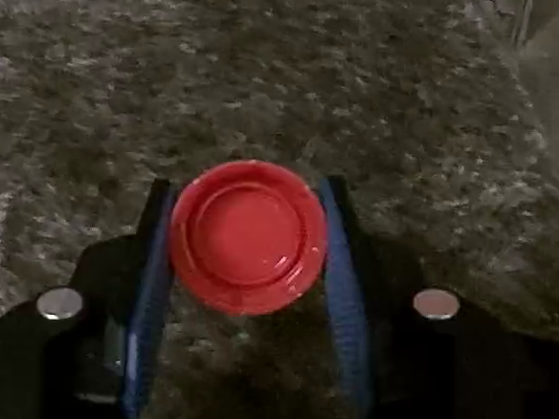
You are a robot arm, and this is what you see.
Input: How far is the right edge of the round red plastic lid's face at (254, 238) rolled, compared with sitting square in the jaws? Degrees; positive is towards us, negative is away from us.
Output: 3
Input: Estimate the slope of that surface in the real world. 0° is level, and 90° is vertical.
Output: 20 deg
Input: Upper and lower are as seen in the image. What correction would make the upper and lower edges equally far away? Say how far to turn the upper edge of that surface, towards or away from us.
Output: turn it towards us by 6 deg
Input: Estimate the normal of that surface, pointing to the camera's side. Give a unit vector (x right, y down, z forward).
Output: x=0.01, y=-0.16, z=-0.99
